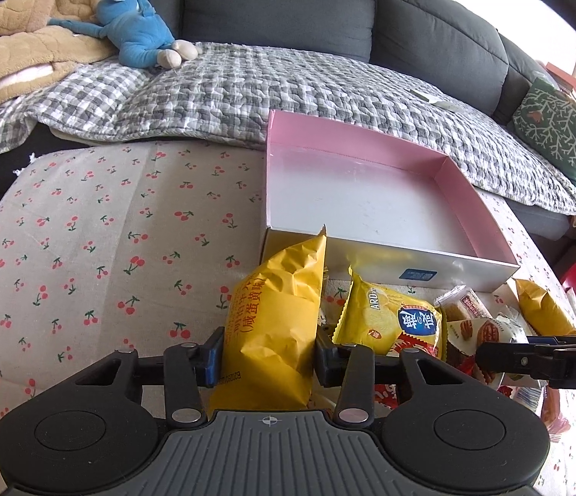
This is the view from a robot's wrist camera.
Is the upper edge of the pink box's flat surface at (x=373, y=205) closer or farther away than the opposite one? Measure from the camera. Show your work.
Normal (right, down, forward): [0.19, -0.63, -0.75]
Result: Farther away
